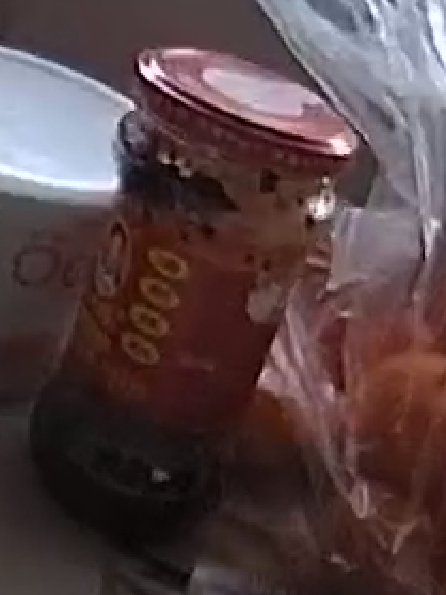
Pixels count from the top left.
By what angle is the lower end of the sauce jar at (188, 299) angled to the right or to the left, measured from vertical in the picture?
Left by 19 deg

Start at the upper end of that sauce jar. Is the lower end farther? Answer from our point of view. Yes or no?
Yes

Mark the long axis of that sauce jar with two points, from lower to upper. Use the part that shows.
(101, 529) and (261, 66)

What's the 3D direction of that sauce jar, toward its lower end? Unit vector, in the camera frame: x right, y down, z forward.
(-0.34, 0.86, 0.38)

